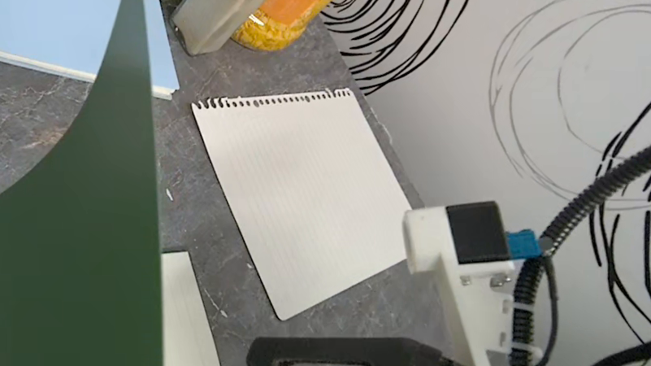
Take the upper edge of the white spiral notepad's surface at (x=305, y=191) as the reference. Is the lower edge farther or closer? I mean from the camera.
Closer
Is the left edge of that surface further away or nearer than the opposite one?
Nearer
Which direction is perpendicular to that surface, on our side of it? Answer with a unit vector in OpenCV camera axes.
x=0.72, y=-0.43, z=-0.55
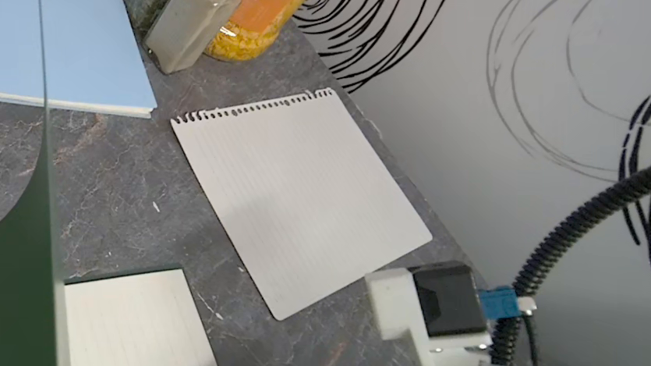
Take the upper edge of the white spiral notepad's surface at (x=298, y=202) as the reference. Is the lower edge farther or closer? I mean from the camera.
Closer
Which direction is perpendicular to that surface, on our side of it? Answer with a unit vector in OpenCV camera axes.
x=0.68, y=-0.50, z=-0.54
